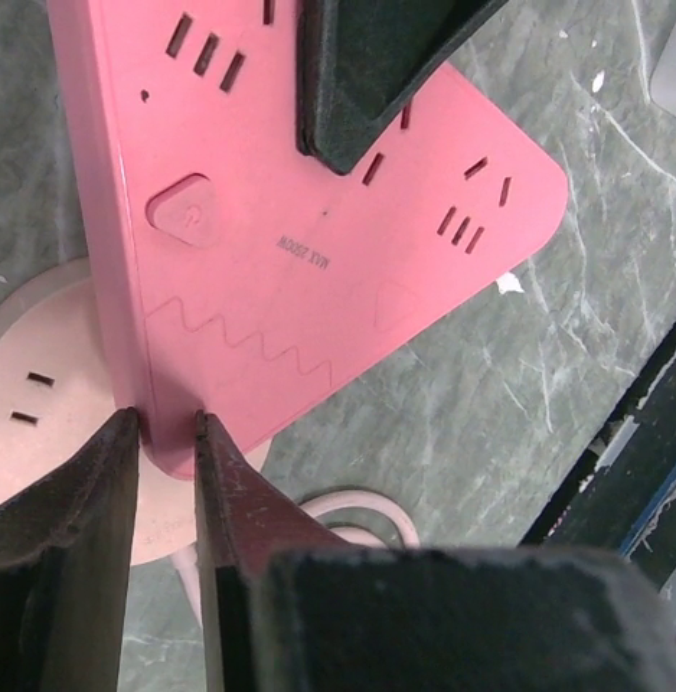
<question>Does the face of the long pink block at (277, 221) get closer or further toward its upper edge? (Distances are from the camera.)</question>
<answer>closer</answer>
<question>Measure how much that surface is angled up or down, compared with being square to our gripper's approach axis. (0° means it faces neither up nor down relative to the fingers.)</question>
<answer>up by 26°</answer>
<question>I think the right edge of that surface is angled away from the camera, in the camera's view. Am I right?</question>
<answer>yes</answer>
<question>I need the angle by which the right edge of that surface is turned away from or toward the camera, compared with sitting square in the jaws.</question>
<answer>away by 25°</answer>
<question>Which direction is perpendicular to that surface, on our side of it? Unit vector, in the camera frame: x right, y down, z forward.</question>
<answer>[0.59, 0.38, -0.71]</answer>
